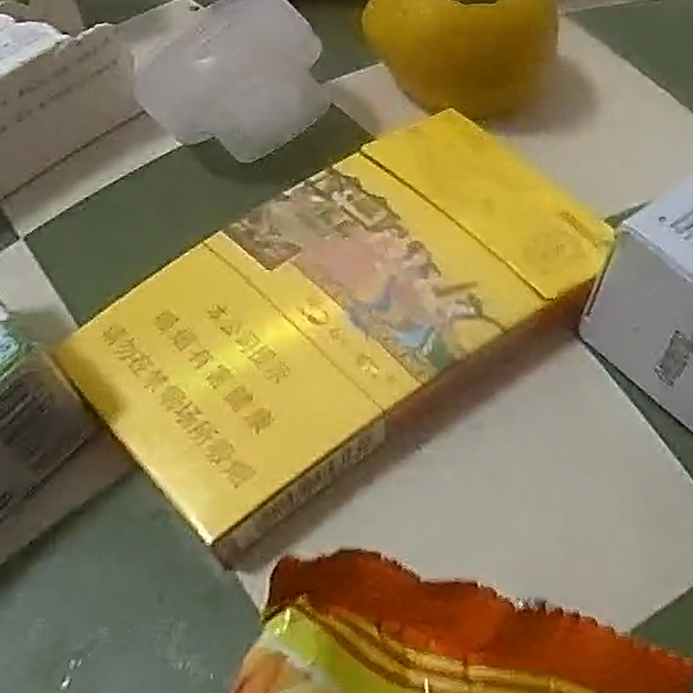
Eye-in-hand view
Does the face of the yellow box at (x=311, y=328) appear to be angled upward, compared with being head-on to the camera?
Yes.
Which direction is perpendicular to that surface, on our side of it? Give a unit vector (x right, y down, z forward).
(-0.04, -0.55, -0.84)
